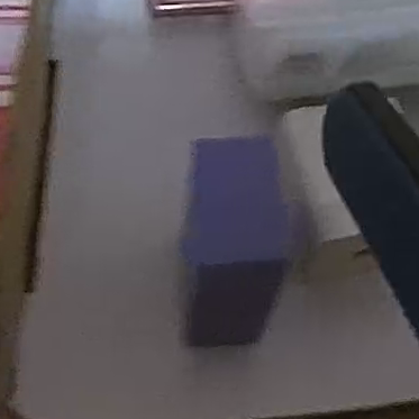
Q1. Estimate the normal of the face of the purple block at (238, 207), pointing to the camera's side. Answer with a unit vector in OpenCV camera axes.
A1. x=0.11, y=-0.63, z=-0.77

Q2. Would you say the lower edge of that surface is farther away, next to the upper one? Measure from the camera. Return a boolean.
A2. False

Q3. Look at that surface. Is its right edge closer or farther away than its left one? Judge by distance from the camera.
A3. Farther away.

